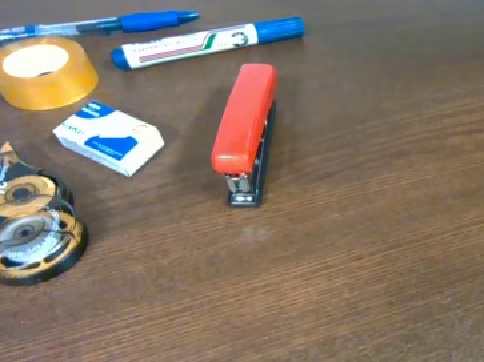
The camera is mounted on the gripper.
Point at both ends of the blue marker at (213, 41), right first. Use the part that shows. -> (304, 25) and (112, 60)
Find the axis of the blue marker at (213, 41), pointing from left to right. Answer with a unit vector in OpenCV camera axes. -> x=0.95, y=-0.31, z=0.07
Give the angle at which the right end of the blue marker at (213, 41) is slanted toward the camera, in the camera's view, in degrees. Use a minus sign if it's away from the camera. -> -6
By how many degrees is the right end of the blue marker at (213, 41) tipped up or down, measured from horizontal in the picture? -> up by 10°
